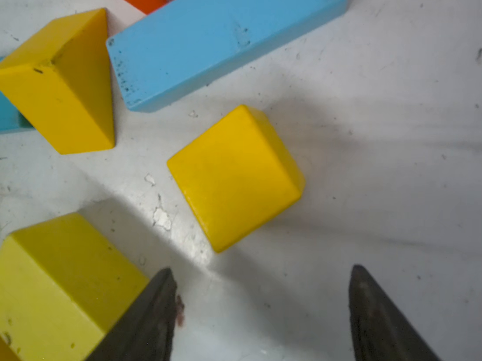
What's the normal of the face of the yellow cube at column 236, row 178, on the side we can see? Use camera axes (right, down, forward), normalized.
x=-0.25, y=0.18, z=-0.95
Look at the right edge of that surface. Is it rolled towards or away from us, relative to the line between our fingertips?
Towards us.
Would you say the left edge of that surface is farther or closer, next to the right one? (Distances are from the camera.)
Farther.
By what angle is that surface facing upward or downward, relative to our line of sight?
10° downward.
